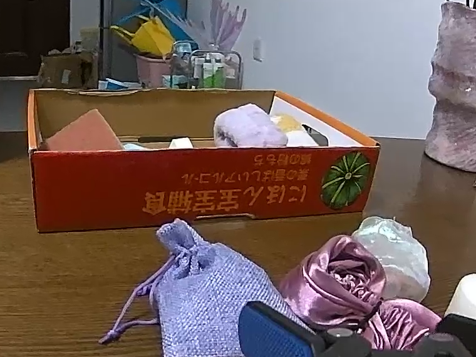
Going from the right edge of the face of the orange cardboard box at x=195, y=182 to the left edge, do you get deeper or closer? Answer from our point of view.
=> closer
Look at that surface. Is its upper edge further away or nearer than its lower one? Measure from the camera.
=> nearer
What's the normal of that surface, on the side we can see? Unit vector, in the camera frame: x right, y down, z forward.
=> (0.39, 0.44, -0.81)
